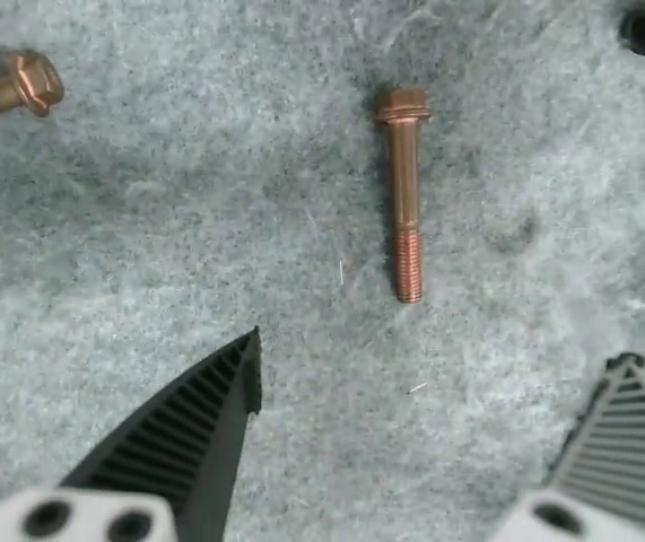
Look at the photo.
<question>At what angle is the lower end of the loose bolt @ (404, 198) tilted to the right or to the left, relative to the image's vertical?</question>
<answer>To the right by 2°</answer>
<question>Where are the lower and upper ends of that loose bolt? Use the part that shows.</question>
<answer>(408, 303) and (401, 87)</answer>
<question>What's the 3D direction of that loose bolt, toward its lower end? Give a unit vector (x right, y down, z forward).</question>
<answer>(0.07, 0.97, 0.21)</answer>
